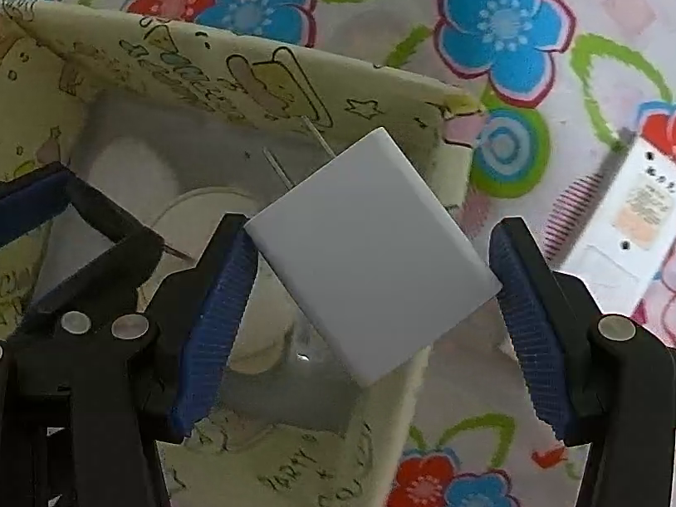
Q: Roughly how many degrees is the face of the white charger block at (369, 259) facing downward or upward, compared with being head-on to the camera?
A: 2 degrees downward.
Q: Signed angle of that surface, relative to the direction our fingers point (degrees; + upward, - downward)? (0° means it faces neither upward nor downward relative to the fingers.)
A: 31
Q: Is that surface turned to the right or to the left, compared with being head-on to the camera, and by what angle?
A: 5 degrees to the left.
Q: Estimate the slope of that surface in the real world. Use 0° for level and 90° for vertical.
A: 4 degrees.
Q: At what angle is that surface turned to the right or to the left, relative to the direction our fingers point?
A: 6 degrees to the left.
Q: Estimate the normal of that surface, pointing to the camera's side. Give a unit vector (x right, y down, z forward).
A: x=-0.15, y=0.03, z=-0.99
